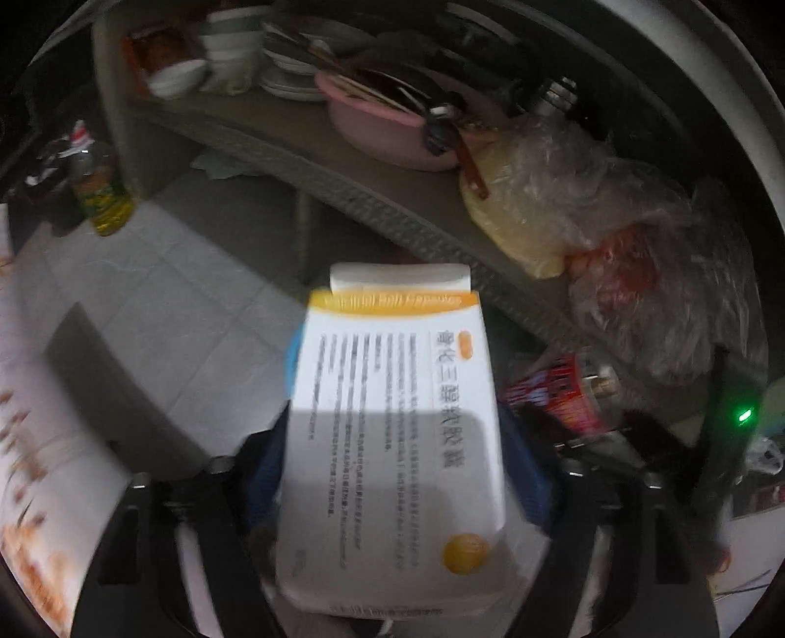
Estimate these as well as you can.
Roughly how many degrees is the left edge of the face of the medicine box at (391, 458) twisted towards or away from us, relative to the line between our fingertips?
0°

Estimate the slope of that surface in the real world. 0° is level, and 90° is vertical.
16°

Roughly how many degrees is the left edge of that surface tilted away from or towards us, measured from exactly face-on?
1° towards us

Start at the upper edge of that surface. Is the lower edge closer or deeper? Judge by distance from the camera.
Closer

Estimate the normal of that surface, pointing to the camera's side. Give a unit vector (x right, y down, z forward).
[0.02, -0.58, -0.81]

